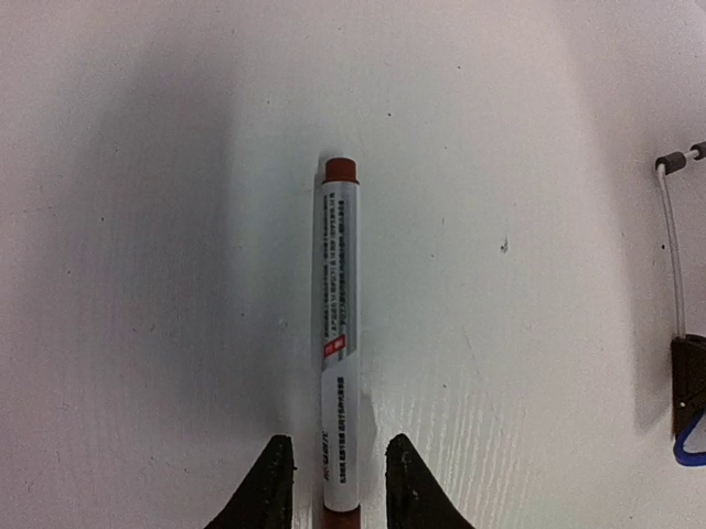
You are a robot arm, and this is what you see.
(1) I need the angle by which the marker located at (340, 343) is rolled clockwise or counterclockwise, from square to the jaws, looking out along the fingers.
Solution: 0°
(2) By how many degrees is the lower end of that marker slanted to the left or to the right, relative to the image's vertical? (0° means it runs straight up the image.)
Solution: 0°
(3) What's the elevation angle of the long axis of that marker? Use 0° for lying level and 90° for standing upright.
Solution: 2°
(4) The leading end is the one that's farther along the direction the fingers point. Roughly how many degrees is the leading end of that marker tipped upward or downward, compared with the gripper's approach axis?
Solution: 57° up
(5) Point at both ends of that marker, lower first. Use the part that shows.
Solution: (342, 528) and (339, 158)
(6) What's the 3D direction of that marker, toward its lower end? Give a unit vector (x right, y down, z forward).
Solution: (0.01, 0.99, -0.11)
